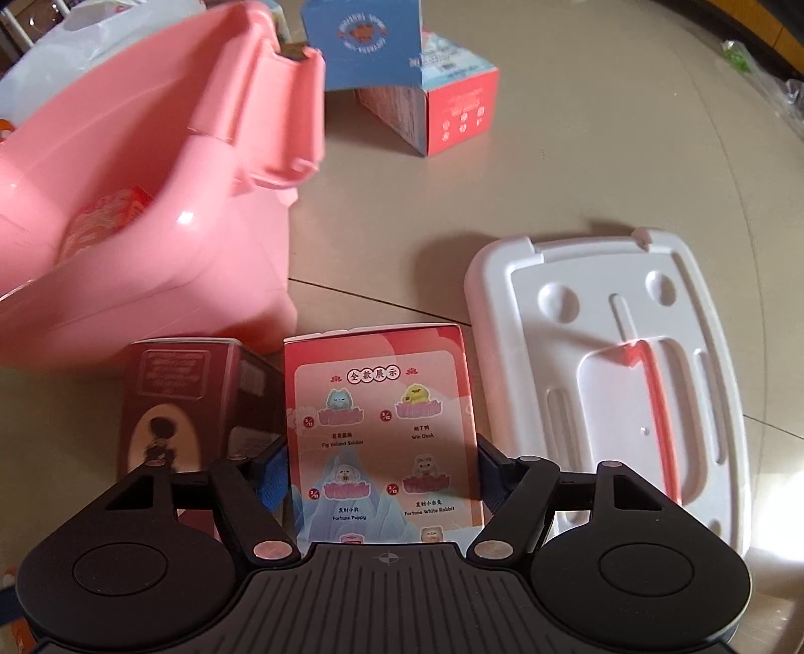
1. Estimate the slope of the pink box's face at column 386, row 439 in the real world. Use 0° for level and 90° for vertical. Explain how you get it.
Normal (right, down, forward): x=0.01, y=-0.30, z=-0.95
Up: x=-0.04, y=-0.33, z=-0.94
Result: 3 degrees
